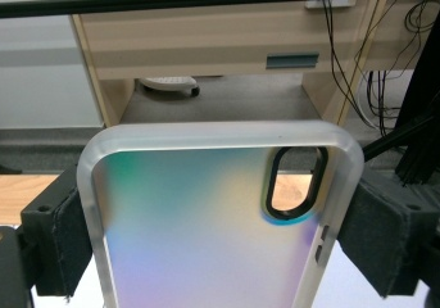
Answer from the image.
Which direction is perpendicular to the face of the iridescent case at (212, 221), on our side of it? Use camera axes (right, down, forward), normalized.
[0.16, 0.47, -0.87]
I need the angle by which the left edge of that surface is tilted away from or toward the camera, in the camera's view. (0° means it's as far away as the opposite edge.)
10° toward
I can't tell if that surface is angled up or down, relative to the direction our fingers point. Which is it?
down
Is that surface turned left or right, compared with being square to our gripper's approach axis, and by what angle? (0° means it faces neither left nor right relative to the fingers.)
4° right
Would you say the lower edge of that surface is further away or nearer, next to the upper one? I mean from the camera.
further away
